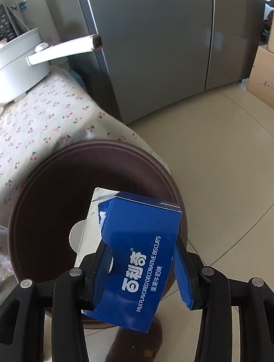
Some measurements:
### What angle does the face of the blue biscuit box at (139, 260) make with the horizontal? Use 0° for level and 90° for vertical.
6°

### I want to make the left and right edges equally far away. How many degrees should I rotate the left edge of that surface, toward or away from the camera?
Turn it toward the camera by 2°

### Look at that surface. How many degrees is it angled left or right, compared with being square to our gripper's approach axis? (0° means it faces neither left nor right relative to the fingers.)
Left by 1°

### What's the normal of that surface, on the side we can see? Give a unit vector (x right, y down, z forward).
[-0.04, -0.38, -0.93]

